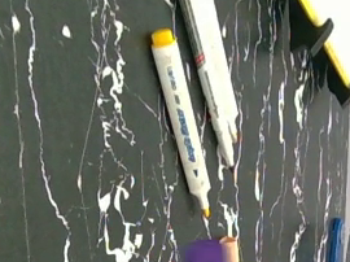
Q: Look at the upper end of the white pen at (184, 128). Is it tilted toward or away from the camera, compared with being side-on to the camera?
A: toward
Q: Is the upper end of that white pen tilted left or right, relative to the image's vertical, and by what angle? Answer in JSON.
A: {"direction": "left", "degrees": 14}
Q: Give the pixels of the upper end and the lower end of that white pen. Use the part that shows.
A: (160, 30) and (207, 217)
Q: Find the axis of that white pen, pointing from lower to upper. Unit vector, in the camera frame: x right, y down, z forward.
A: x=-0.24, y=-0.91, z=-0.34
